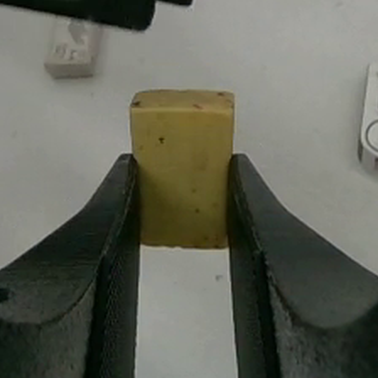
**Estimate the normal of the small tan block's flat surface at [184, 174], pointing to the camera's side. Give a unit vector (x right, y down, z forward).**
[0.02, 0.39, -0.92]

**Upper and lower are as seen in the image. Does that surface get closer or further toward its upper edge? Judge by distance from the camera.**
Closer

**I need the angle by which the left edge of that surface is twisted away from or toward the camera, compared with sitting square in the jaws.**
1° toward

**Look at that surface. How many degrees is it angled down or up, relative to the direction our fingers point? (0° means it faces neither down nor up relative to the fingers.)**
37° up

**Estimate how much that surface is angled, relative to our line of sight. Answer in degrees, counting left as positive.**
-1

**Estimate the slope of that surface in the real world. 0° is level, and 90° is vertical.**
46°

